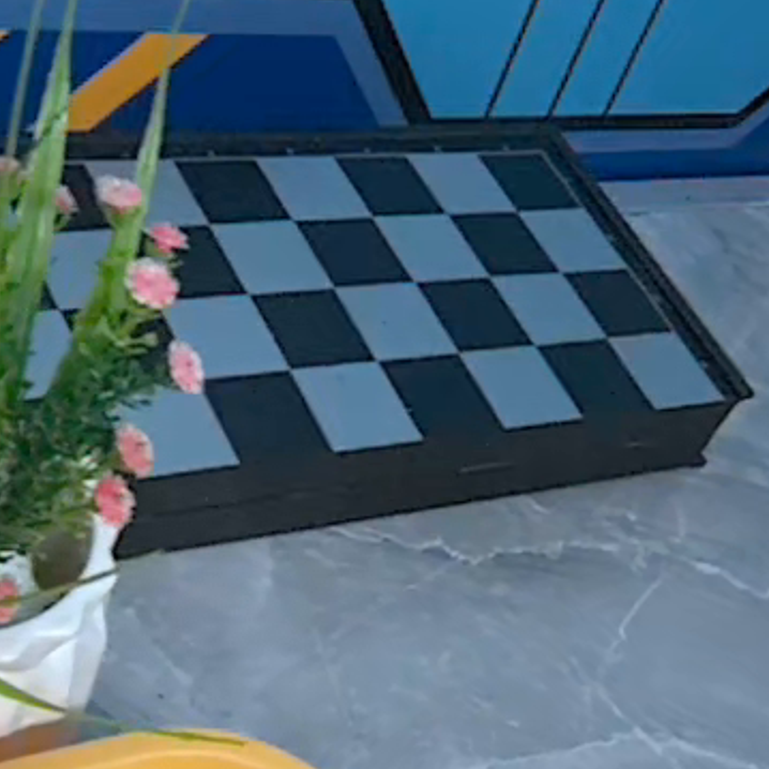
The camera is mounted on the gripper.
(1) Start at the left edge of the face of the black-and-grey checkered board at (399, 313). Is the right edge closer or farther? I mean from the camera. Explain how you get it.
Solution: Normal (right, down, forward): (0.34, -0.71, -0.61)
Result: Farther.
